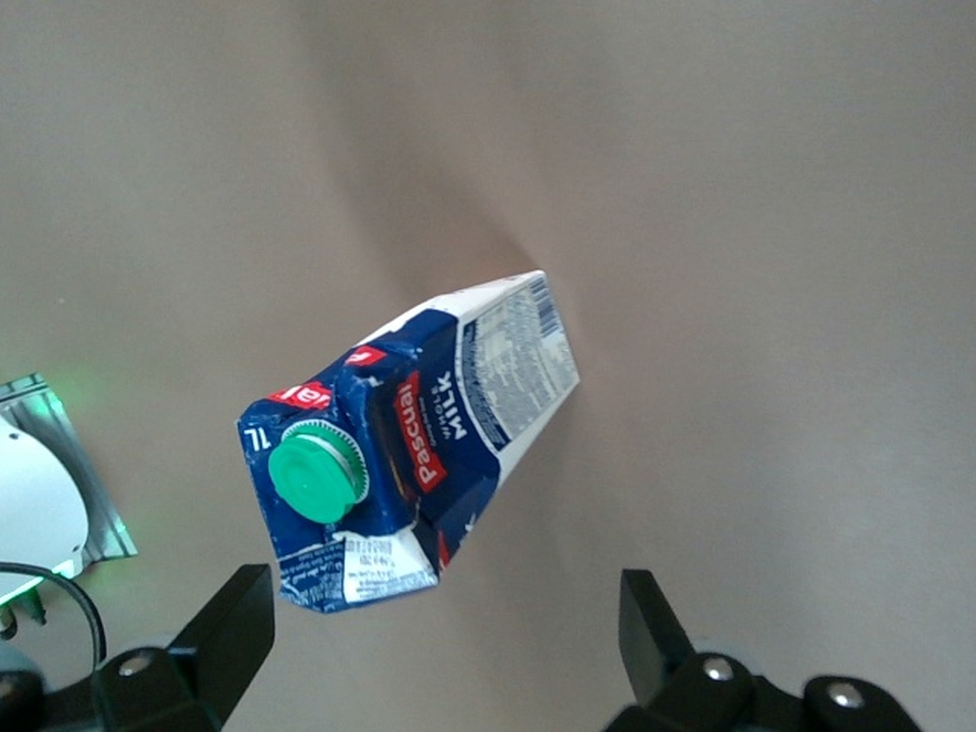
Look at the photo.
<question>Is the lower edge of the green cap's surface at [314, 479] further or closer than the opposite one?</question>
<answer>further</answer>
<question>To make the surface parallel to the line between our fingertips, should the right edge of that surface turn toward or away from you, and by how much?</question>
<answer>turn it 20 deg away from me</answer>
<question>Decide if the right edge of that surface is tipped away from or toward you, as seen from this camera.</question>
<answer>toward me</answer>
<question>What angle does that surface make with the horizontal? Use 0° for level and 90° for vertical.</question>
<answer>0 deg</answer>
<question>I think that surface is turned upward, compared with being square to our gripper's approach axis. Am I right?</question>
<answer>no</answer>
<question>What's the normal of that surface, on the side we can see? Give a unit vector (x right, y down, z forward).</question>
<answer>[-0.34, 0.32, -0.88]</answer>
